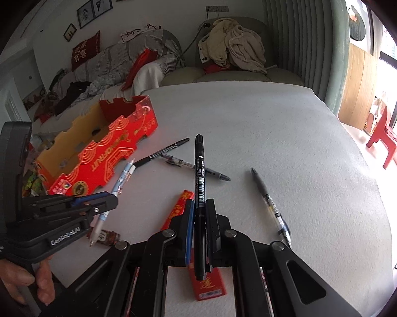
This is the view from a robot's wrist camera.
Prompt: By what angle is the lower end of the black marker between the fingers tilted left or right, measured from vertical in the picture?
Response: 0°

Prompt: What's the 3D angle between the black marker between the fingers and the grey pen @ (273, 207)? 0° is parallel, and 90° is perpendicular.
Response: 16°

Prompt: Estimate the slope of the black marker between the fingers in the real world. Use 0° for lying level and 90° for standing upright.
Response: 5°

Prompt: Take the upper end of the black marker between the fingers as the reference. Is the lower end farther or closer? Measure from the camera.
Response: closer

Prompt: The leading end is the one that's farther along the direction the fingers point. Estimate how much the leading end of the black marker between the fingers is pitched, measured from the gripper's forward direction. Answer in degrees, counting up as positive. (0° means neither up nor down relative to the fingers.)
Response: 38

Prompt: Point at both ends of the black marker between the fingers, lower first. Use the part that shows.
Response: (200, 280) and (199, 134)

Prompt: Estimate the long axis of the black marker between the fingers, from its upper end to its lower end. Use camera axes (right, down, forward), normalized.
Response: [0.00, 0.78, -0.63]

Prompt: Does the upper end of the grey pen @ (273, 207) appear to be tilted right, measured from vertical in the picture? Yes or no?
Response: no

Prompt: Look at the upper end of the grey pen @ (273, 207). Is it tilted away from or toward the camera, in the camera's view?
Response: away from the camera

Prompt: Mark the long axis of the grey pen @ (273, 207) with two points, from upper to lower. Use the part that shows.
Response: (250, 168) and (292, 248)

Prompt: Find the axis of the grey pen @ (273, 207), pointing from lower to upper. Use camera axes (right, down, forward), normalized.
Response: [-0.23, -0.67, 0.71]

